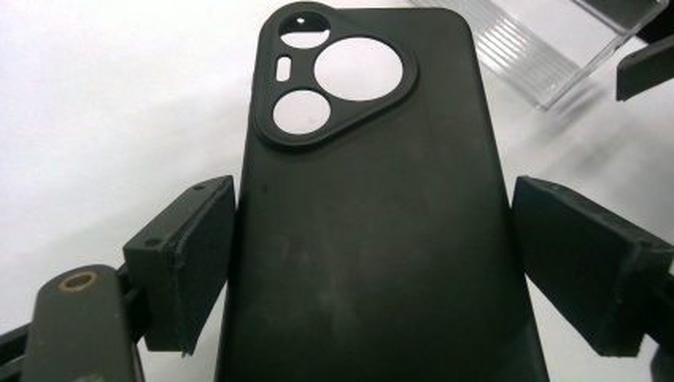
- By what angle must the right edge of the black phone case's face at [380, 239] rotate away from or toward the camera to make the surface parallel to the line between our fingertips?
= Turn it 2 deg away from the camera
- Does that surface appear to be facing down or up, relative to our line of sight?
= Up
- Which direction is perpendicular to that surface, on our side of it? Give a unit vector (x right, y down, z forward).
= x=-0.03, y=-0.37, z=-0.93
